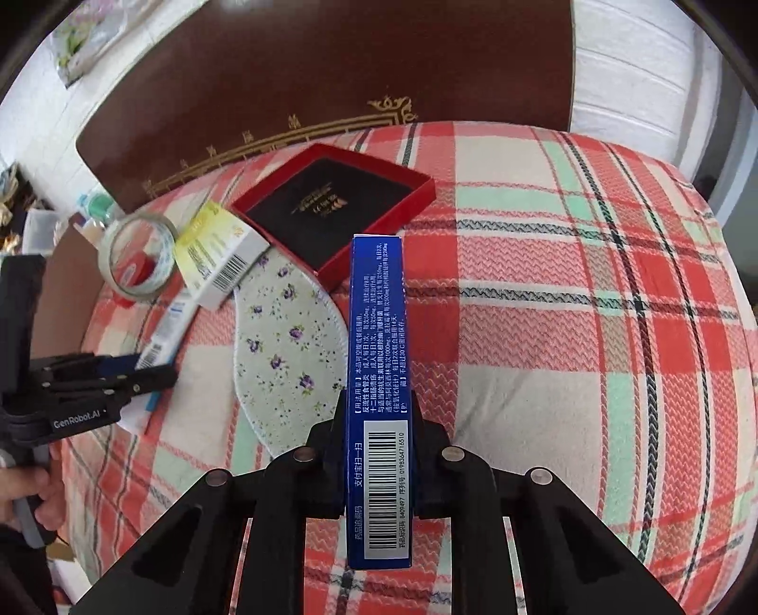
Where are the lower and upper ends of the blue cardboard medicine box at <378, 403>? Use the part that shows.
<380, 570> and <377, 234>
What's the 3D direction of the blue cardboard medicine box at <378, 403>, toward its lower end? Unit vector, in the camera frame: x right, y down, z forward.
(0.01, 0.91, -0.42)
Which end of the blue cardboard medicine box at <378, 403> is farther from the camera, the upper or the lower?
the upper end
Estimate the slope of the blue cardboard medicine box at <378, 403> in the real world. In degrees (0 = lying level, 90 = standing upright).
6°
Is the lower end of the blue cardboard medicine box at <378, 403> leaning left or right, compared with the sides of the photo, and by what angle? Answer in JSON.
{"direction": "none", "degrees": 0}
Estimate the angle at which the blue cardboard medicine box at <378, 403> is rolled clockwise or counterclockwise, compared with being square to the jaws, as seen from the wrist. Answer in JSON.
{"direction": "counterclockwise", "degrees": 1}
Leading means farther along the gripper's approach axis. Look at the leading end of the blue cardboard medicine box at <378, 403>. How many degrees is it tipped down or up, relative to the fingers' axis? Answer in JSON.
{"direction": "up", "degrees": 53}
